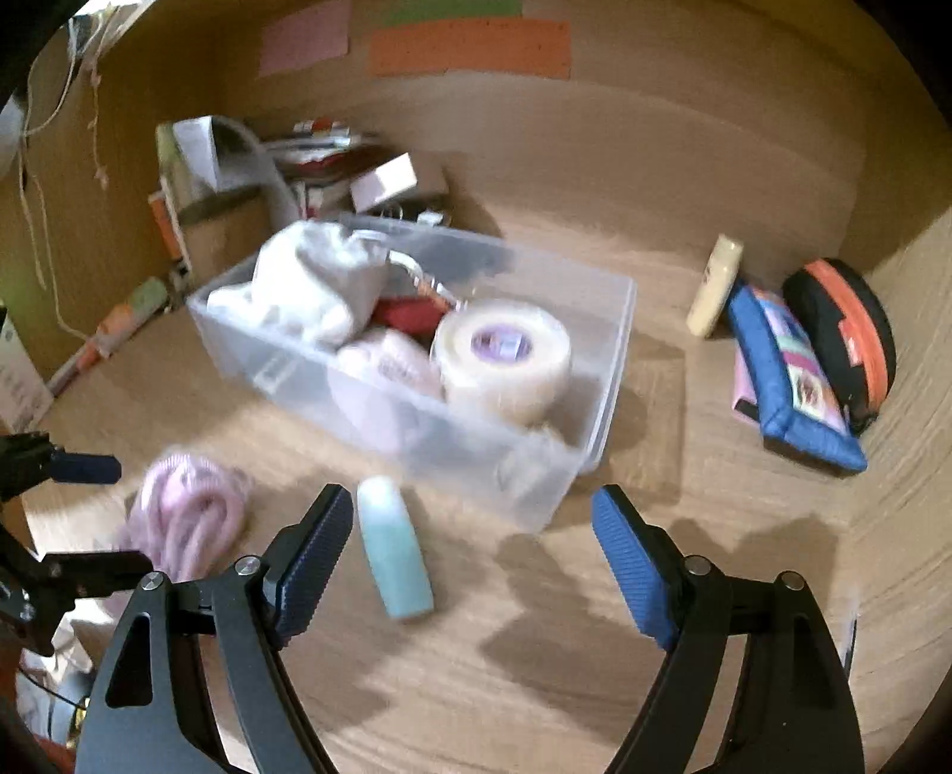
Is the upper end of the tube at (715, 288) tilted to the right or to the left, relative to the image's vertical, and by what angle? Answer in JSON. {"direction": "right", "degrees": 21}
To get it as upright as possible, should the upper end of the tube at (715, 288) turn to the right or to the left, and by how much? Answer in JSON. {"turn": "right", "degrees": 1}
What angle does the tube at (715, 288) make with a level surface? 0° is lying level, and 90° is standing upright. 89°.
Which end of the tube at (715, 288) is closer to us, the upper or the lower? Upper.
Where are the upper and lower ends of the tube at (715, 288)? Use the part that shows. (732, 238) and (695, 337)
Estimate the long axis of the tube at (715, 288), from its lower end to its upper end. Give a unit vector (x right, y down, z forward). [0.02, -0.71, -0.70]
